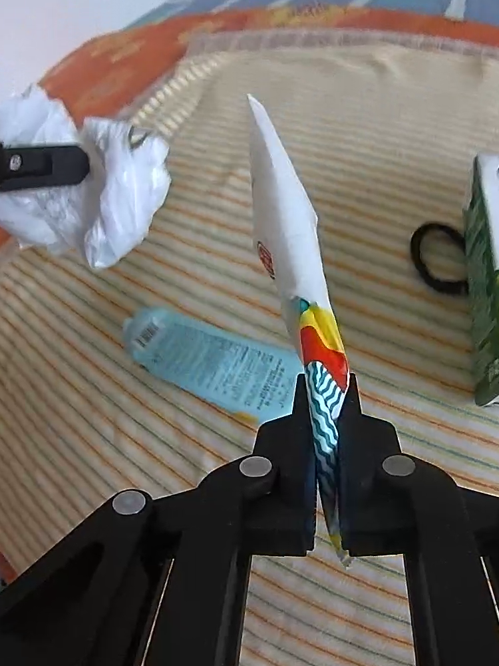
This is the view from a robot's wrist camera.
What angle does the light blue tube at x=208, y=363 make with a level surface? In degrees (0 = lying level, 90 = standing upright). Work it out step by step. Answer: Ends: right x=294, y=399; left x=123, y=323
Axis, left to right (right, down, forward): x=0.87, y=0.33, z=-0.36
Up: x=-0.31, y=-0.41, z=-0.86
Result: 5°
